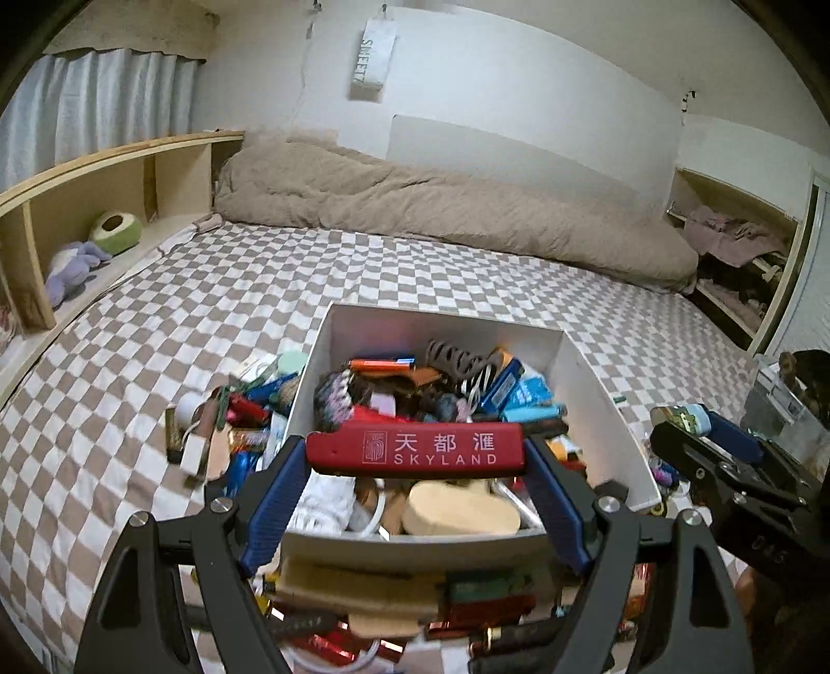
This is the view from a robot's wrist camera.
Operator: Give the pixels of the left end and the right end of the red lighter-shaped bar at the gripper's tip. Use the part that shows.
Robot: x=304, y=448 and x=525, y=447
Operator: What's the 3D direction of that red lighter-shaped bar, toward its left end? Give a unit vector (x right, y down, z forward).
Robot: (-1.00, 0.03, 0.07)
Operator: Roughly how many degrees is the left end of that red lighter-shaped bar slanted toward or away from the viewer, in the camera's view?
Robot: away from the viewer by 5 degrees
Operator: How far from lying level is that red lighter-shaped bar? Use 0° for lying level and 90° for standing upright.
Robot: 13 degrees
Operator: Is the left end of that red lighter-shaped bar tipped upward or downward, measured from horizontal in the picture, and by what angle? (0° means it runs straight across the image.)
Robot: 0 degrees
